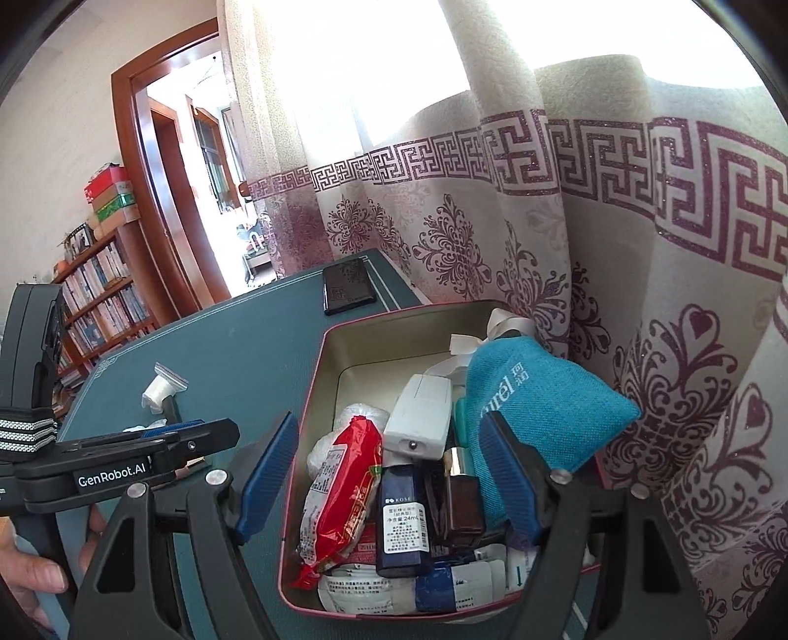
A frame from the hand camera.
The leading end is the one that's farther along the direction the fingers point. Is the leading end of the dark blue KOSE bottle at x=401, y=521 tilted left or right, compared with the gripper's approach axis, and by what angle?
2° right
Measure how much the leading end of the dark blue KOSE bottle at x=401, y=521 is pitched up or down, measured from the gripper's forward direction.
13° up
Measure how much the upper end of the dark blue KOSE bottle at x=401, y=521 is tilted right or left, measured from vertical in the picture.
1° right
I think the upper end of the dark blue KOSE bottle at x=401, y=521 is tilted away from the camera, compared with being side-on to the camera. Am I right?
Yes
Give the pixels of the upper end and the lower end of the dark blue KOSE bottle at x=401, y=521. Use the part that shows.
x=402, y=463 and x=400, y=578
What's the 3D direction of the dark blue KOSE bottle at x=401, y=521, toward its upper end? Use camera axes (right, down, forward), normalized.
(0.02, -0.42, 0.91)
